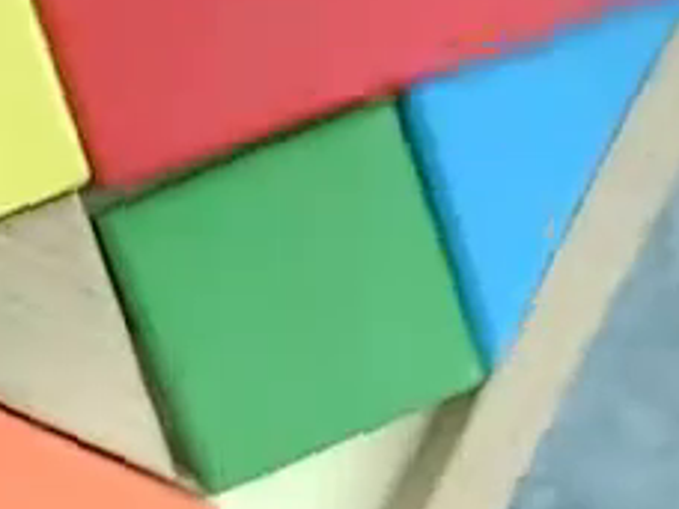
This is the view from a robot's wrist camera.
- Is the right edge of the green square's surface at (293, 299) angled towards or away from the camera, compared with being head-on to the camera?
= away
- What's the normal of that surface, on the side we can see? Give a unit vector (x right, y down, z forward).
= (0.35, 0.06, -0.94)
